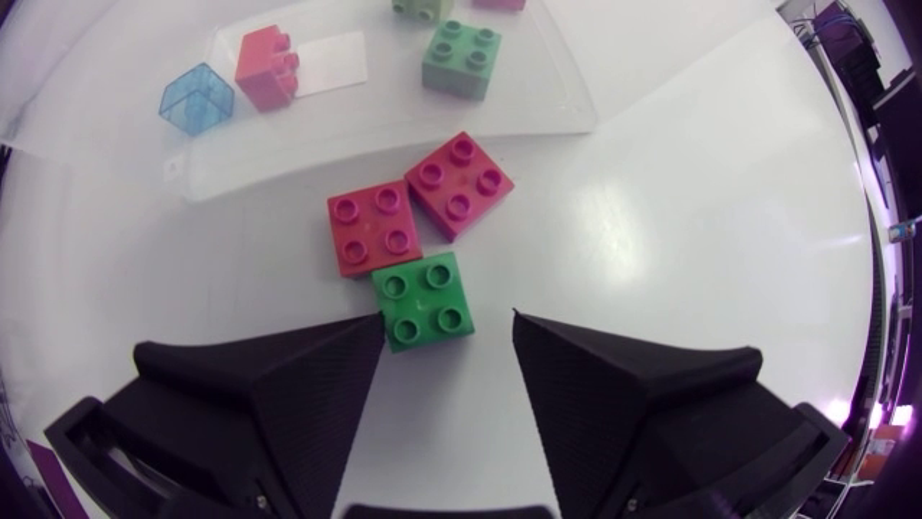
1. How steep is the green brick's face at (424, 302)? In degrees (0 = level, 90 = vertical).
5 degrees
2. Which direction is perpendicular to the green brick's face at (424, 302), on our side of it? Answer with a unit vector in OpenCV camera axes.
(0.02, -0.08, -1.00)
